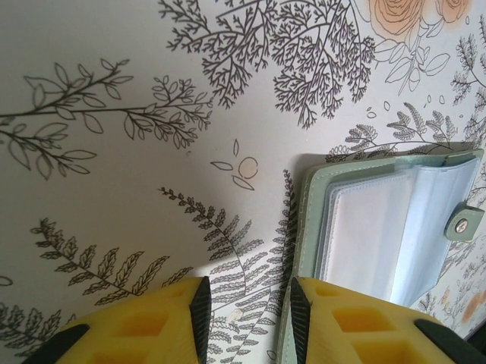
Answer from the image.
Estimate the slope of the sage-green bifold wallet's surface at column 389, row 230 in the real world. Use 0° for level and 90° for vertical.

2 degrees

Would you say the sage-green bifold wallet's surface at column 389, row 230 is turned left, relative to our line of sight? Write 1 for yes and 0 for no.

0

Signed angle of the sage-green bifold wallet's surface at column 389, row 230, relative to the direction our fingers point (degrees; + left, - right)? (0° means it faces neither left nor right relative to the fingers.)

-32

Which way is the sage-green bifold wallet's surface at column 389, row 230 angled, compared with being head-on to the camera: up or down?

Down

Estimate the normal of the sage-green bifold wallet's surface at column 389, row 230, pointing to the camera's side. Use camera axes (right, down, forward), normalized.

[0.53, 0.34, -0.78]

